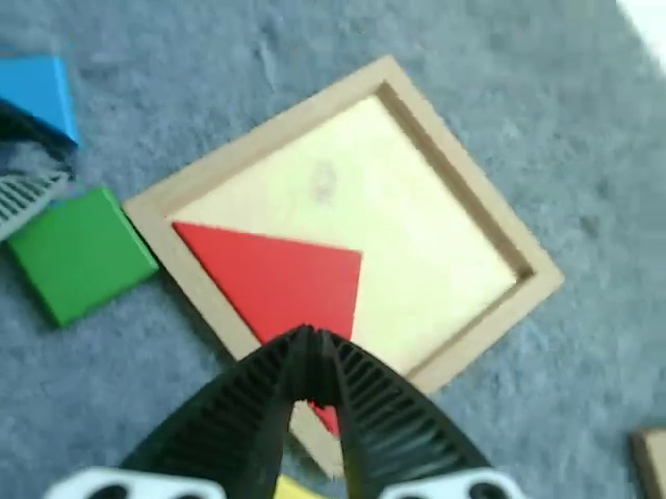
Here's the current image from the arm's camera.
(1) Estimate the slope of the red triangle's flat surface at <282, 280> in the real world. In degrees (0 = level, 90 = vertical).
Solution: 2°
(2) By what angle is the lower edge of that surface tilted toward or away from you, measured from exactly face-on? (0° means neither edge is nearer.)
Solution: Toward by 7°
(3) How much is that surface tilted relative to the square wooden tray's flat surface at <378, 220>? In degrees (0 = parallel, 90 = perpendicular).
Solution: 3°
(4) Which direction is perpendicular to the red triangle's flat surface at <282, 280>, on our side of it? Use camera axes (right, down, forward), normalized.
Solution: [0.21, -0.18, -0.96]
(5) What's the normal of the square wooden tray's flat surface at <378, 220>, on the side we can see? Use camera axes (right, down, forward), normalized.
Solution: [0.18, -0.16, -0.97]
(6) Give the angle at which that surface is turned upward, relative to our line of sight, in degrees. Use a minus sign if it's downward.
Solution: 13
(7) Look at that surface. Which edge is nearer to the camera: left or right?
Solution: Left
